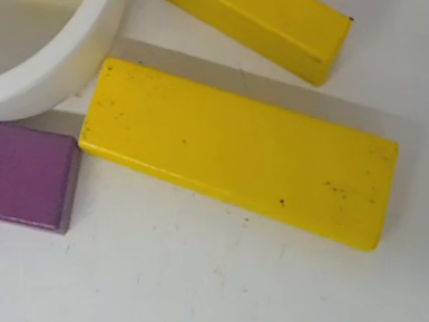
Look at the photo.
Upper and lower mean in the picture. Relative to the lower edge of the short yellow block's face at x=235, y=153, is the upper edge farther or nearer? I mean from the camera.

Farther

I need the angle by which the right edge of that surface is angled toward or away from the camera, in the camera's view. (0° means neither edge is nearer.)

Away by 4°

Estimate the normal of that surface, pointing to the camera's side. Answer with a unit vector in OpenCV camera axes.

x=0.05, y=-0.14, z=-0.99

